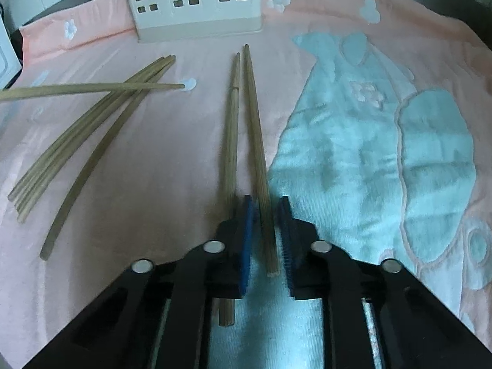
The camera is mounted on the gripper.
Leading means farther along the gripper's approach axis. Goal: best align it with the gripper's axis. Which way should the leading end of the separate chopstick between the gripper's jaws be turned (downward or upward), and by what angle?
Turn it 36 deg down

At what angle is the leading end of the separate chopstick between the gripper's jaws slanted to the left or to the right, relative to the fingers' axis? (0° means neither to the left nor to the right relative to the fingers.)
7 deg left

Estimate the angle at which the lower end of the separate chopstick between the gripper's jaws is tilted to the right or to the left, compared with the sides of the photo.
7 deg right

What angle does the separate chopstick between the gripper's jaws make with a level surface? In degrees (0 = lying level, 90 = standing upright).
1 deg

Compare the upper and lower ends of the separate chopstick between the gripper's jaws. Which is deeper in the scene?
Upper

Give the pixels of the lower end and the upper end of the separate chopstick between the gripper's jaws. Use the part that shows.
(x=273, y=275) and (x=246, y=44)

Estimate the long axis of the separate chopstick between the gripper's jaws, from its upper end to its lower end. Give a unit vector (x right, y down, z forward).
x=0.06, y=0.86, z=-0.50

